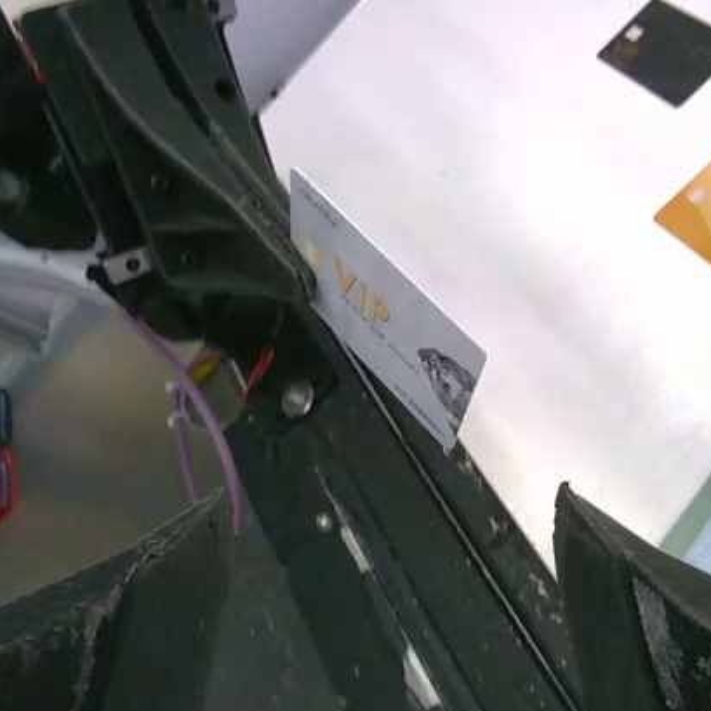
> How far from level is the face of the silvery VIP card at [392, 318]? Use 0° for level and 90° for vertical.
52 degrees
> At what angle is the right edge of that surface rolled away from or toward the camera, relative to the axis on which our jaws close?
48 degrees toward
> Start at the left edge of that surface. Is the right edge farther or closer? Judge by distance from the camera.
Closer
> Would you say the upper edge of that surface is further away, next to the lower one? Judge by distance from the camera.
Nope
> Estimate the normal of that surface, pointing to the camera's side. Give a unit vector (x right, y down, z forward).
[-0.78, 0.45, -0.43]
